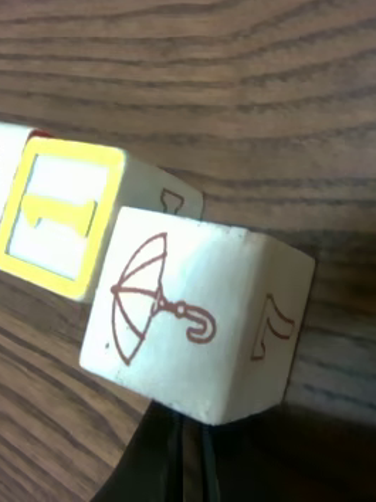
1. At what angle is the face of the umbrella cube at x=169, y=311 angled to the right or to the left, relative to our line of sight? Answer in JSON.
{"direction": "left", "degrees": 32}
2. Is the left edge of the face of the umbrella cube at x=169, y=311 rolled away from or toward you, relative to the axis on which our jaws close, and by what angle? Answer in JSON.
{"direction": "away", "degrees": 27}
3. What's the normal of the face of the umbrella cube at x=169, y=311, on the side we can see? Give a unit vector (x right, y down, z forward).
x=-0.49, y=-0.15, z=-0.86
